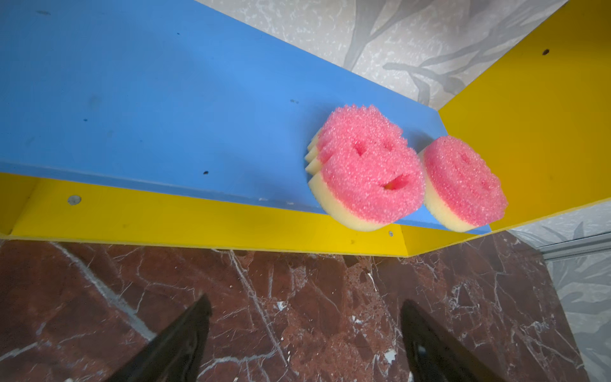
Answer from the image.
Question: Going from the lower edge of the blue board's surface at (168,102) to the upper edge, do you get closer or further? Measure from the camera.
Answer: Further

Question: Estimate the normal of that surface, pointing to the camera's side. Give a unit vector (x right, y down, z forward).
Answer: x=0.42, y=-0.44, z=-0.79

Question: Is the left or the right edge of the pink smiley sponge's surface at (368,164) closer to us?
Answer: Left

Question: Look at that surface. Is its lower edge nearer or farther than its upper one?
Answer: Nearer

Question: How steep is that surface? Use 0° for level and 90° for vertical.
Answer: 2°

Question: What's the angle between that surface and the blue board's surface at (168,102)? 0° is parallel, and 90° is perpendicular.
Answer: 2°

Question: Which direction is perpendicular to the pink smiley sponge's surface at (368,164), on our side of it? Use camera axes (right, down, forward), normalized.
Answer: x=0.42, y=-0.42, z=-0.81

